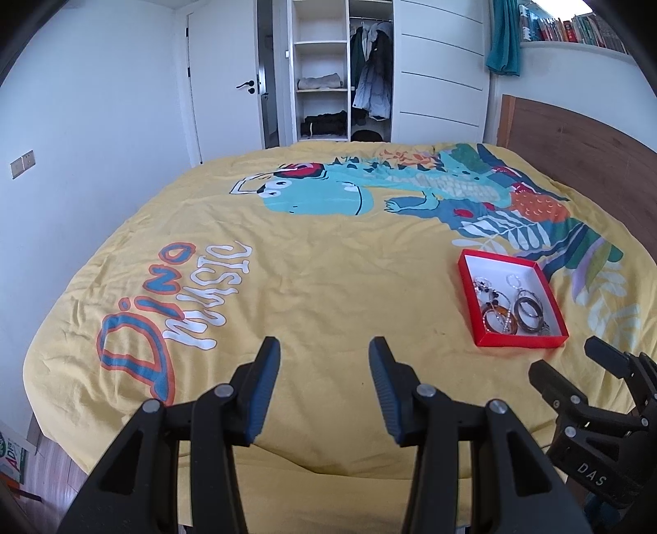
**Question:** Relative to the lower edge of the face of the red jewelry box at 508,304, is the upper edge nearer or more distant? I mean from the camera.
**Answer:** more distant

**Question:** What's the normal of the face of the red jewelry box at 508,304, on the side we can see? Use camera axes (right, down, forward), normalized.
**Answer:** x=-0.01, y=-0.77, z=-0.64

